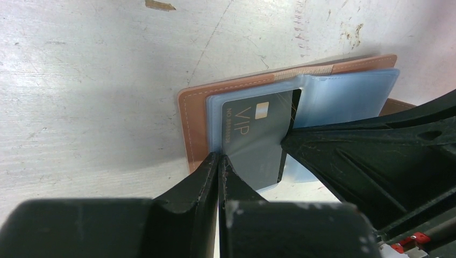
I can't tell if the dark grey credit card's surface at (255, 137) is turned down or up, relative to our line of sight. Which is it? down
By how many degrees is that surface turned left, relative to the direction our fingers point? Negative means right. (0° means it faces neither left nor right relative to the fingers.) -24
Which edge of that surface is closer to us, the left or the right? left
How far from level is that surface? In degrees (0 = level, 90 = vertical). 3 degrees
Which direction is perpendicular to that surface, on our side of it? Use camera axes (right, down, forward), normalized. (0.39, 0.51, -0.77)
